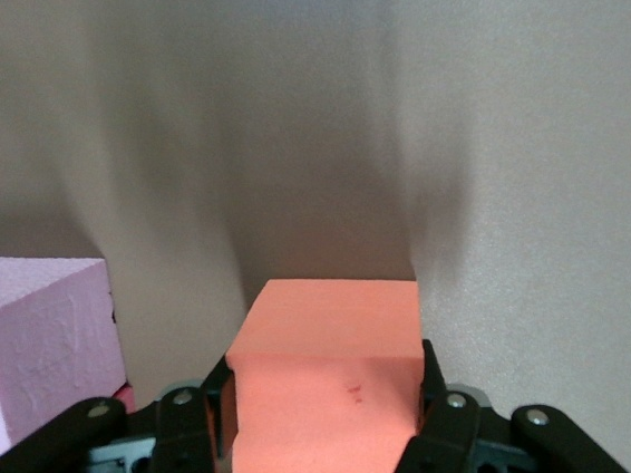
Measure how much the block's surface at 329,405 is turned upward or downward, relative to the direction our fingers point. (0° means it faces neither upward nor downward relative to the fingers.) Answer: Down by 6°
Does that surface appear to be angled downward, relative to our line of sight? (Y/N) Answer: Y
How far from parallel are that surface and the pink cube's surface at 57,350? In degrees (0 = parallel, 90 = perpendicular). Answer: 90°
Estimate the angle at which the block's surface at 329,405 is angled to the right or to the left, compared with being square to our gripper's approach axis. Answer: Left by 4°
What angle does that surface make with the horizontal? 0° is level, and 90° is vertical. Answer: 1°
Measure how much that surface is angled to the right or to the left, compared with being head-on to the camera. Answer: Left by 9°
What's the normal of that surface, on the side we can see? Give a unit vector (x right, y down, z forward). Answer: [-0.17, 0.25, -0.95]
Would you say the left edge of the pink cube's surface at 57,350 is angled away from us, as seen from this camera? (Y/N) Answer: N
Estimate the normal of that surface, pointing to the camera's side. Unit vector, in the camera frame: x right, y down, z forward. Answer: [0.98, -0.02, -0.18]
